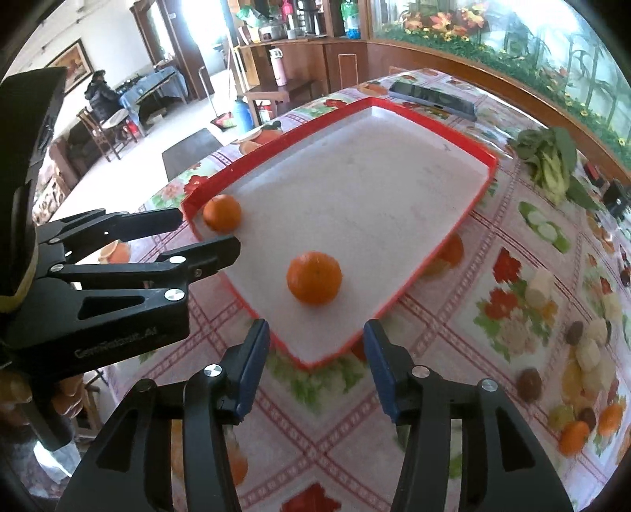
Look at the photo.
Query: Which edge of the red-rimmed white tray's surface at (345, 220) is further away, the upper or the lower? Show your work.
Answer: Normal (right, down, forward): [-0.11, -0.51, -0.85]
Result: upper
